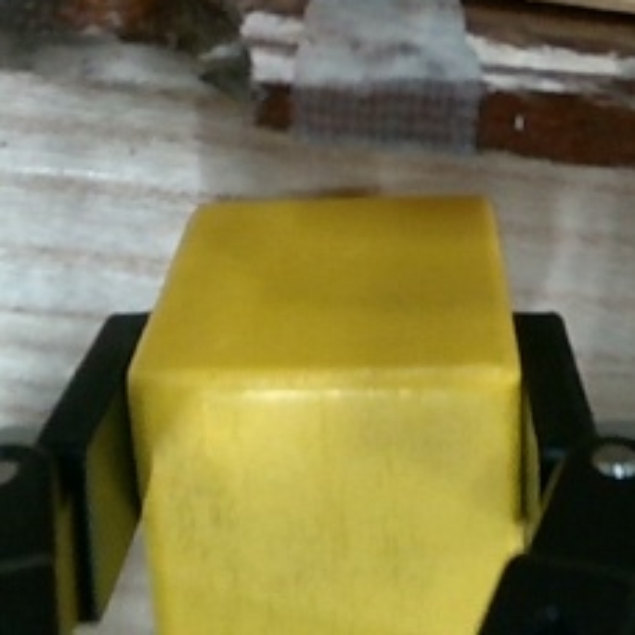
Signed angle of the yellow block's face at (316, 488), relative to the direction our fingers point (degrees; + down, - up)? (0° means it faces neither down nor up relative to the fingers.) 4
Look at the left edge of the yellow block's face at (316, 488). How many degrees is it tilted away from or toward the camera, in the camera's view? away from the camera by 6 deg
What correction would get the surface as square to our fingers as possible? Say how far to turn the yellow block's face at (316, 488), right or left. turn it right by 1 deg
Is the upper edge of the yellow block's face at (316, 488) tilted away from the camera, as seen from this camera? no
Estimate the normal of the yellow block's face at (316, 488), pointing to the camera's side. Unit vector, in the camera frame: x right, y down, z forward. (-0.08, 0.47, -0.88)
